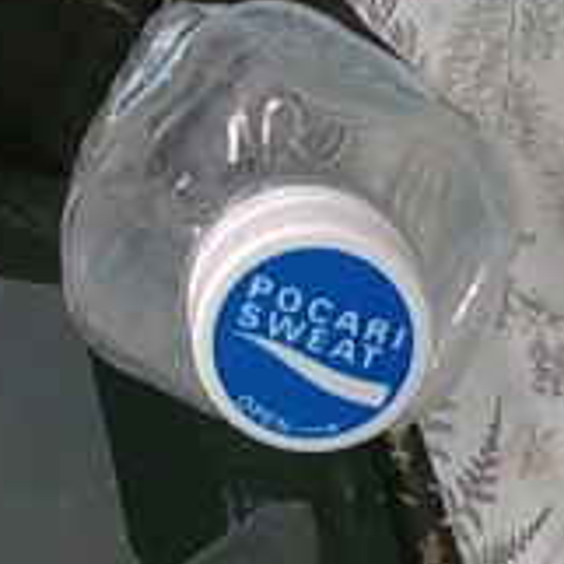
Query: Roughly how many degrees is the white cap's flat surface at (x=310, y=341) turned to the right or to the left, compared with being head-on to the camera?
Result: 3 degrees right.
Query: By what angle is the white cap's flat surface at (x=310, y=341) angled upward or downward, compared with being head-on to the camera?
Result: 15 degrees down.
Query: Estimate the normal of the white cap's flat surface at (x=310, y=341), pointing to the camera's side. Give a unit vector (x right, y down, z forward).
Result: x=0.03, y=0.23, z=-0.97
